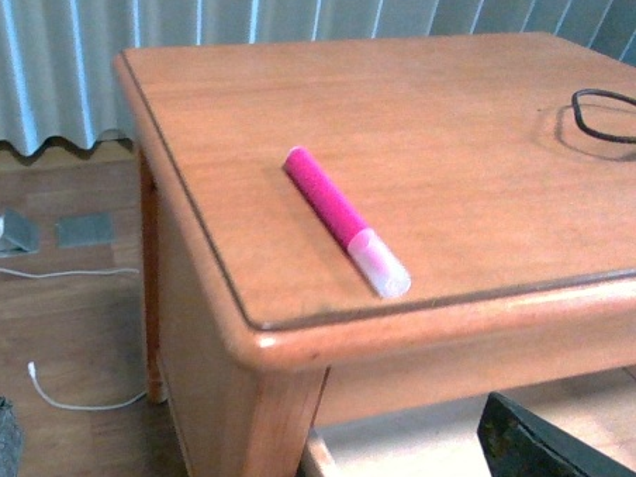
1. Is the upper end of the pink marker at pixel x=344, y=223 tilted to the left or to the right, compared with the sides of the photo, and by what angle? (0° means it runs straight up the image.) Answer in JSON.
{"direction": "left", "degrees": 38}
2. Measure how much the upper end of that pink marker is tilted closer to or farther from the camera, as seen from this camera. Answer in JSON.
{"direction": "farther", "degrees": 48}
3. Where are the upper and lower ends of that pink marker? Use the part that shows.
x=288, y=152 and x=401, y=295
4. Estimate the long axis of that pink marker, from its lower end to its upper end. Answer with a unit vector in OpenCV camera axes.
[-0.39, -0.56, 0.74]
